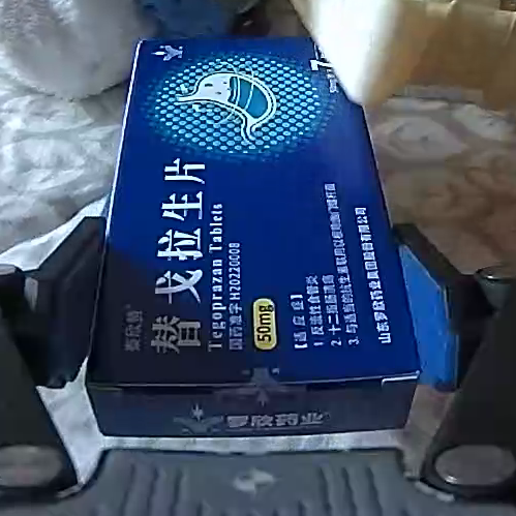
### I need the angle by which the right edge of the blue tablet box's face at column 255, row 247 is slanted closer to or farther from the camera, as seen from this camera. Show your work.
Normal (right, down, forward): [0.02, -0.65, -0.76]
Result: Farther from the camera by 1 degree

